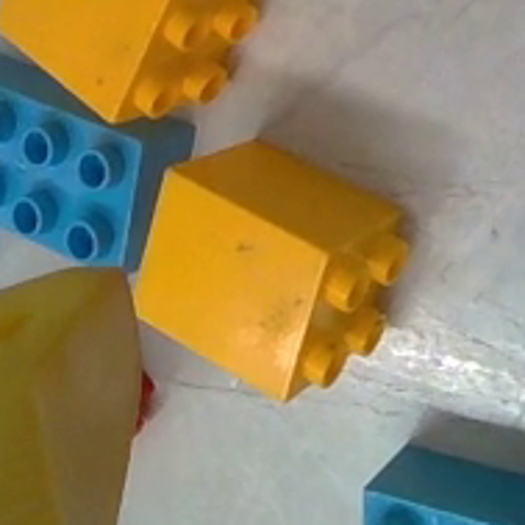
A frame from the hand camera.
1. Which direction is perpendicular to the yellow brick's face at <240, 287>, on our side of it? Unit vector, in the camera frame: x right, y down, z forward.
x=-0.54, y=0.27, z=-0.80
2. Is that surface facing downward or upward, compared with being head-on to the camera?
Down
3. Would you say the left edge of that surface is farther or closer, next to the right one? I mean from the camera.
Farther
